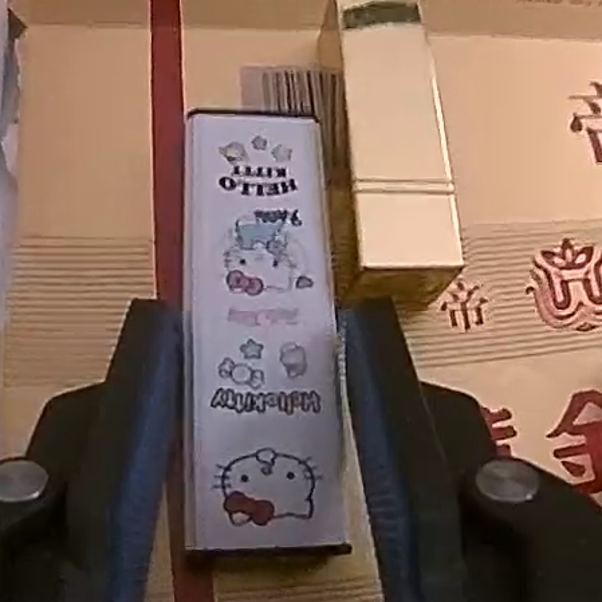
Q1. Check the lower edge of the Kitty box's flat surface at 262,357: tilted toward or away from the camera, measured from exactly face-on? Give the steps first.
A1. Normal (right, down, forward): [0.18, -0.35, -0.92]
Result: toward the camera

